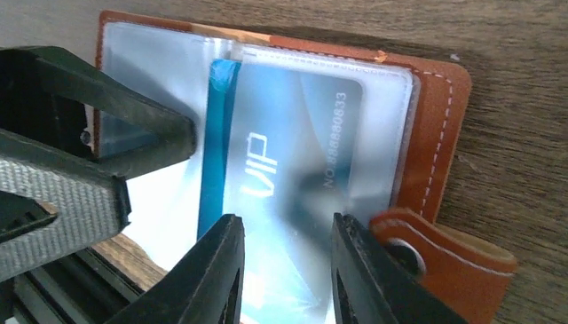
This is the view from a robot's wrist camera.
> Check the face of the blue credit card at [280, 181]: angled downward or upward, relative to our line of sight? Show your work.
Normal (right, down, forward): (-0.53, 0.20, -0.82)
Result: downward
